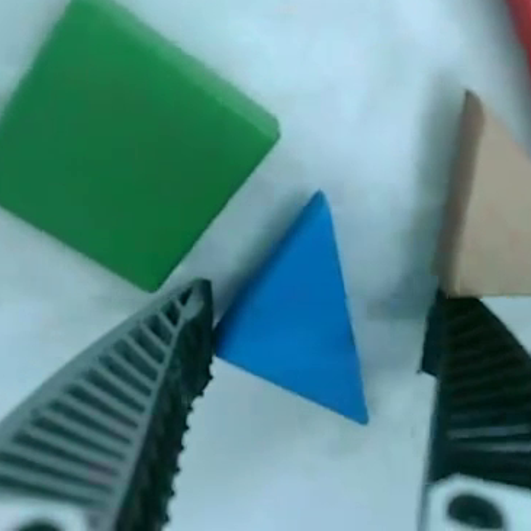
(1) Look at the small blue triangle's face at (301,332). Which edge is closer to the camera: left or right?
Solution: left
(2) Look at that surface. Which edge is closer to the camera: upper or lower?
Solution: upper
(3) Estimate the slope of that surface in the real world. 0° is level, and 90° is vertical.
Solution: 5°
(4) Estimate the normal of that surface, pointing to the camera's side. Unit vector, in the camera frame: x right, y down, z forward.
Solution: (0.11, 0.44, -0.89)
